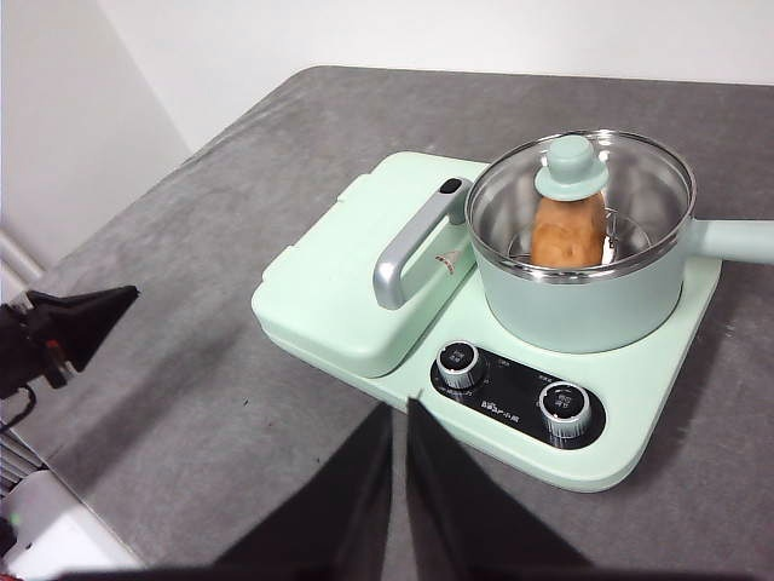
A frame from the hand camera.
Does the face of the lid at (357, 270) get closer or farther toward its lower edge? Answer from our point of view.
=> Closer.
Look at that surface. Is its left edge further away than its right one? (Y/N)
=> Y
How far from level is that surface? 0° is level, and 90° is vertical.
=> 1°.
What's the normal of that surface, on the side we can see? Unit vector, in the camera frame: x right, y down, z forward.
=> (-0.29, -0.65, -0.70)
